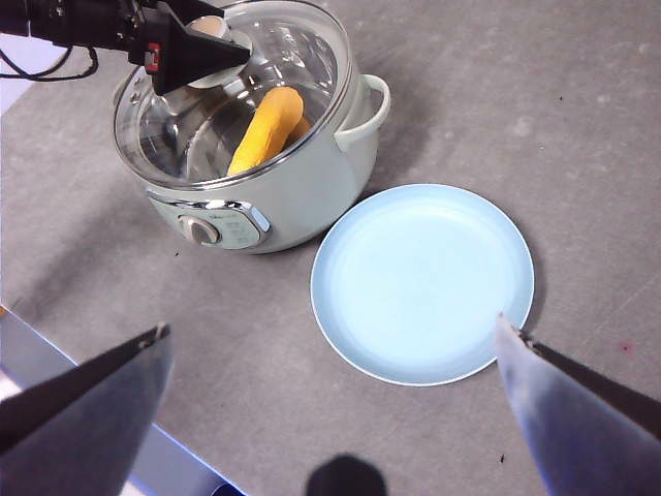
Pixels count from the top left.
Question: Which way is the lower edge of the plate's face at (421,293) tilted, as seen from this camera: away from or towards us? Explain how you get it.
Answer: Normal (right, down, forward): x=-0.26, y=-0.45, z=-0.86
Result: towards

